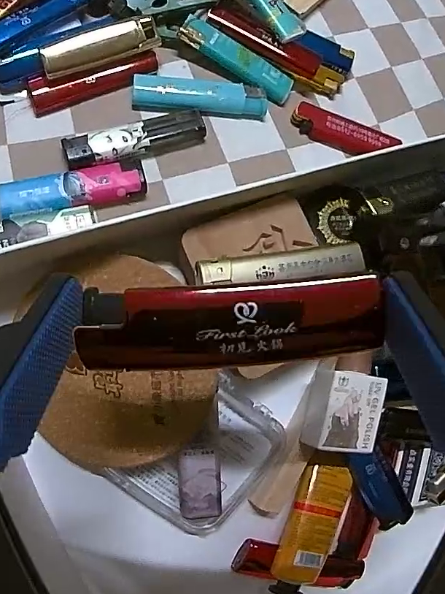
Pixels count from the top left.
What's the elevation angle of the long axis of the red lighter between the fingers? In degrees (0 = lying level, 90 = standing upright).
14 degrees
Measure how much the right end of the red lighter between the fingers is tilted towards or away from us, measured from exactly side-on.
0 degrees
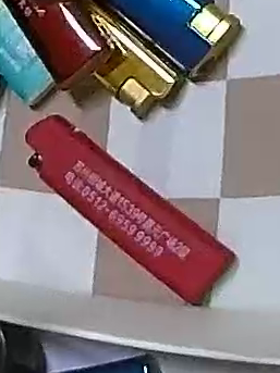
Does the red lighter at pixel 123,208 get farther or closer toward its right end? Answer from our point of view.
closer
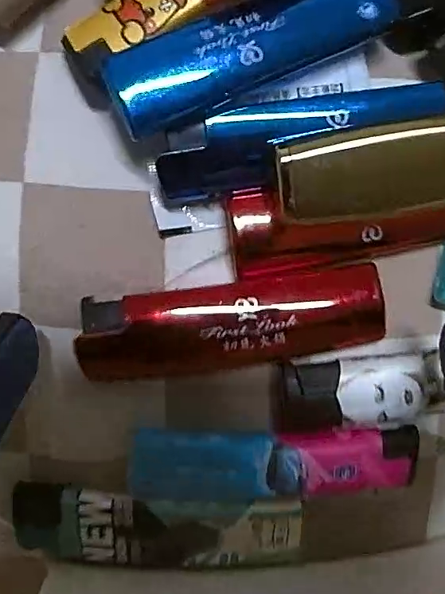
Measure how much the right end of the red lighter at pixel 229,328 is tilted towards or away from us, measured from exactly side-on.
away by 4 degrees
